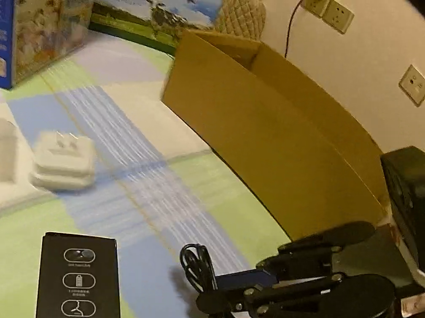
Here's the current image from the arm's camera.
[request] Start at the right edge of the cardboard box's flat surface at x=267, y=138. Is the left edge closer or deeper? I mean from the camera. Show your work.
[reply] Normal (right, down, forward): [-0.64, 0.23, -0.73]
Result: Deeper
